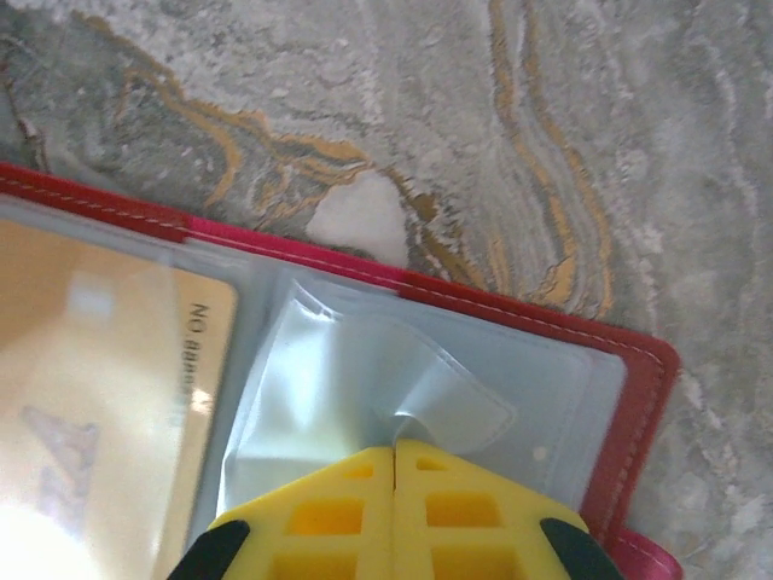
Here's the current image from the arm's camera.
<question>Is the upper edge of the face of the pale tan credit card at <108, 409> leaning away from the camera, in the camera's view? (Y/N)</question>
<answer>N</answer>
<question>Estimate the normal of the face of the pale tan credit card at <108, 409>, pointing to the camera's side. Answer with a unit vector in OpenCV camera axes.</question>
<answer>[-0.01, 0.12, -0.99]</answer>
